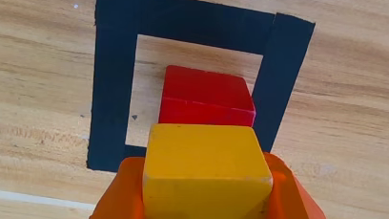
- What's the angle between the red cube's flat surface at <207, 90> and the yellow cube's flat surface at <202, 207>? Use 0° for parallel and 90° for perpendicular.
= 87°
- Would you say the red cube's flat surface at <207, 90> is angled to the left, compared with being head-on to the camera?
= no
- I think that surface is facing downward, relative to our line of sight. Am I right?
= no
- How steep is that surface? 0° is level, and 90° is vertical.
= 90°
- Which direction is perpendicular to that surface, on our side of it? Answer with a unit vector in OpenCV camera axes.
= x=0.17, y=-0.89, z=-0.42
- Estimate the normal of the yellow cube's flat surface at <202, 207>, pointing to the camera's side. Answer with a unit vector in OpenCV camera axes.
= x=0.04, y=0.38, z=-0.92
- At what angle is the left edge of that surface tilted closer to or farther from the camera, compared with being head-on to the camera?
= 4° closer
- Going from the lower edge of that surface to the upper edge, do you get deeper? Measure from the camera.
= no
